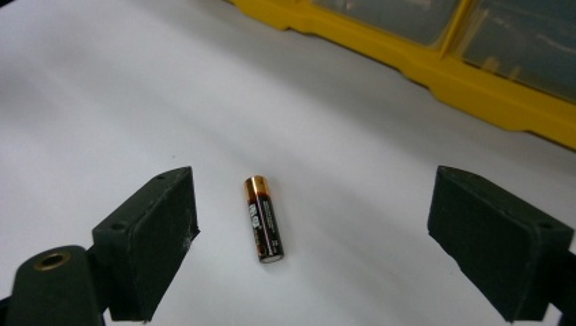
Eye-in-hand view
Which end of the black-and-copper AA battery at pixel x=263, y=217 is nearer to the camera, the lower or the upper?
lower

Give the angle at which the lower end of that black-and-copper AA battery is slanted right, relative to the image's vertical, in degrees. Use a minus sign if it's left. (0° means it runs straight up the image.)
12

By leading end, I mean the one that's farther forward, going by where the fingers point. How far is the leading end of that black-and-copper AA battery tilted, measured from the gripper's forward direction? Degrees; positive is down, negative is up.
-44

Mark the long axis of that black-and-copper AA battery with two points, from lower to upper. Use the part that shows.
x=272, y=261 and x=254, y=176

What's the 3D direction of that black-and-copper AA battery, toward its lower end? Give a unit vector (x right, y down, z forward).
[0.24, 0.86, -0.46]

